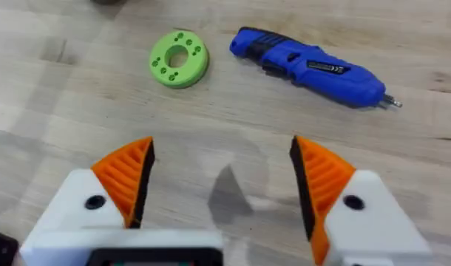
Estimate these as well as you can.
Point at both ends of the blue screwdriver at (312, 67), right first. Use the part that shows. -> (401, 106) and (234, 34)
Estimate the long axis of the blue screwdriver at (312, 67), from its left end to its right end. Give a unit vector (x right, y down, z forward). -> [0.83, 0.48, -0.29]
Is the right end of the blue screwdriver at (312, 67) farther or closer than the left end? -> closer
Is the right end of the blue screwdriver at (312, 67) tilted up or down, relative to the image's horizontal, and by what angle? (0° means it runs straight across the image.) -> 24 deg down
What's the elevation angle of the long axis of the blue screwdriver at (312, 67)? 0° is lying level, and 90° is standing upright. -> 2 deg
